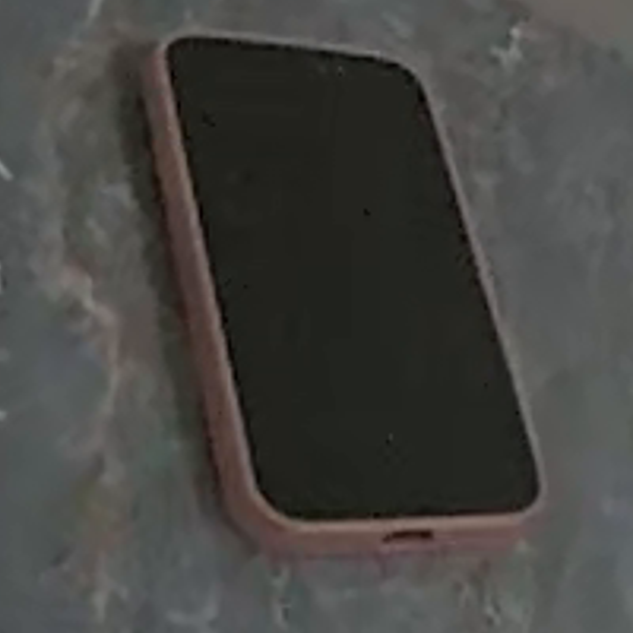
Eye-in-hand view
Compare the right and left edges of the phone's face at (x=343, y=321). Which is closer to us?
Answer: The left edge
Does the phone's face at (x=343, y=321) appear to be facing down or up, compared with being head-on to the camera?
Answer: Up
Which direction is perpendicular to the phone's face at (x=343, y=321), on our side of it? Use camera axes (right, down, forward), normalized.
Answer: [0.38, -0.64, -0.67]
